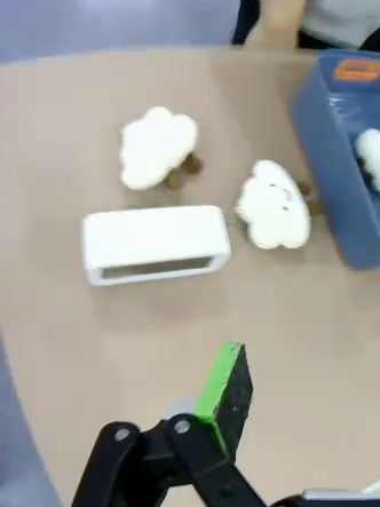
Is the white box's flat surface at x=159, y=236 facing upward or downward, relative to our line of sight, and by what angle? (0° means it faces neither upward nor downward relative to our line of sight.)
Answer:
21 degrees upward
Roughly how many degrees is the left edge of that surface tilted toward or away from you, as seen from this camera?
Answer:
7 degrees toward me
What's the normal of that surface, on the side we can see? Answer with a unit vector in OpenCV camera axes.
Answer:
x=0.17, y=-0.32, z=-0.93
